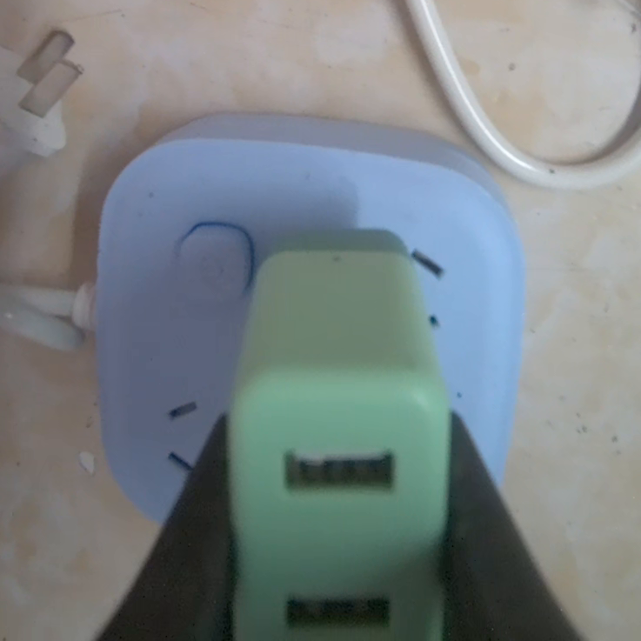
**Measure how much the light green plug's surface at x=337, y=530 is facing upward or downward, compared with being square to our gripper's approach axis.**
up by 17 deg

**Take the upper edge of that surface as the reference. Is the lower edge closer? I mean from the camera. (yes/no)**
no

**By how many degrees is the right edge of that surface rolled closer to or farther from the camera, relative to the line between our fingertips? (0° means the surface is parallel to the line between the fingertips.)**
closer by 2 deg

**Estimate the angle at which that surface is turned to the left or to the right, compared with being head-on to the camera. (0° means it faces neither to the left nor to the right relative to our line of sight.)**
left by 2 deg

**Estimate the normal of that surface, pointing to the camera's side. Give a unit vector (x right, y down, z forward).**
[-0.04, 0.47, -0.88]

